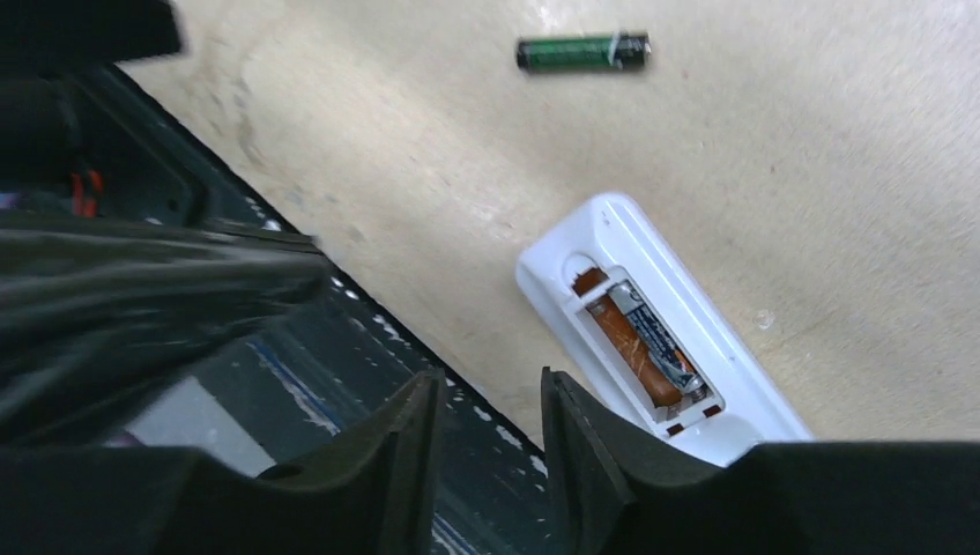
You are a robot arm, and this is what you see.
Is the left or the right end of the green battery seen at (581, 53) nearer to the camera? Right
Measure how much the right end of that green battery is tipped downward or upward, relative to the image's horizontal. 4 degrees up
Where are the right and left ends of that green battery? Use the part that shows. (650, 48) and (516, 57)
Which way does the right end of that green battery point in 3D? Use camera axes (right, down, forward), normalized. x=0.91, y=0.11, z=-0.41
